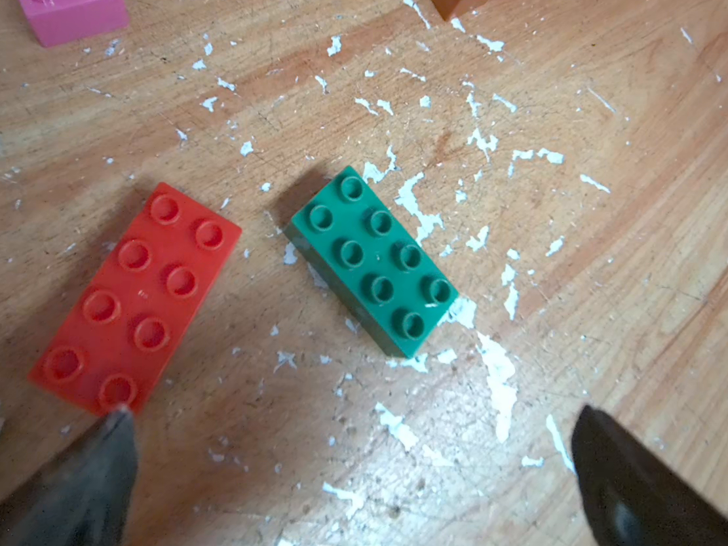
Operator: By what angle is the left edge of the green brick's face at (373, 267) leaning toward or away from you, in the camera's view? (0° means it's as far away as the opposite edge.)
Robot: toward by 19 degrees
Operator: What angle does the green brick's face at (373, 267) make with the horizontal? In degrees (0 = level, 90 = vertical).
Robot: 3 degrees
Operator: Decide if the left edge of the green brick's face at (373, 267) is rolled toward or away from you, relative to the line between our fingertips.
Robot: toward
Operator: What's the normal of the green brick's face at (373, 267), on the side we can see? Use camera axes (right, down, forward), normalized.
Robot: [0.30, -0.11, -0.95]
